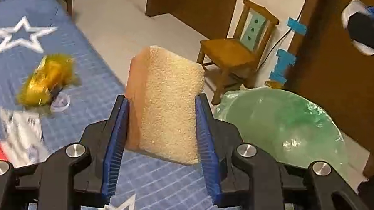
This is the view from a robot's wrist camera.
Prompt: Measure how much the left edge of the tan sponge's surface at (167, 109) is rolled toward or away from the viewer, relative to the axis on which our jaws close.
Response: 20° toward

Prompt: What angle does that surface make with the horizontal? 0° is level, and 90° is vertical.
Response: 36°

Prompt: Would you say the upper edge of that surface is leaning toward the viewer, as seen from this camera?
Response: No

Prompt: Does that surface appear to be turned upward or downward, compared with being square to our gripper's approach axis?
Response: Up

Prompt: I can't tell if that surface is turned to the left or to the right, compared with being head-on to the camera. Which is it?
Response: Right

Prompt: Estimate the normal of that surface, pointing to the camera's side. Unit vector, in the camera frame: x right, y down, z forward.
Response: [0.44, -0.17, -0.88]

